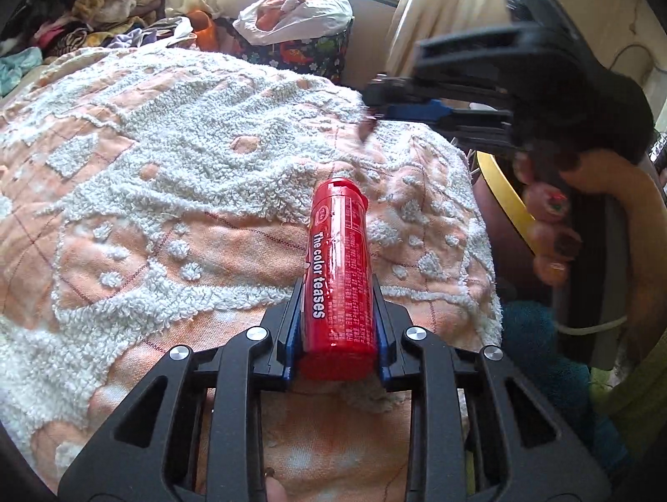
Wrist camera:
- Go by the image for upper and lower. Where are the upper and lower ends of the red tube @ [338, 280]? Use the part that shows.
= [336, 178] and [339, 380]
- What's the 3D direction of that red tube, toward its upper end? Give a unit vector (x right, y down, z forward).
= [0.00, -0.80, 0.61]
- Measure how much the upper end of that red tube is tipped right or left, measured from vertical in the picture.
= Left by 1 degree
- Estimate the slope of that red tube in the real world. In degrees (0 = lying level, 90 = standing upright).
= 4 degrees
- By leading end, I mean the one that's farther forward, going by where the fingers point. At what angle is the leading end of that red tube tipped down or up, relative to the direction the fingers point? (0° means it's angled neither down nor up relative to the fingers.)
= Up by 32 degrees
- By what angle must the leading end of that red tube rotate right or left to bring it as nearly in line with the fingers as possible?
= 0 degrees
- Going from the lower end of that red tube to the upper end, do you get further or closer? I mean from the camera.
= Further
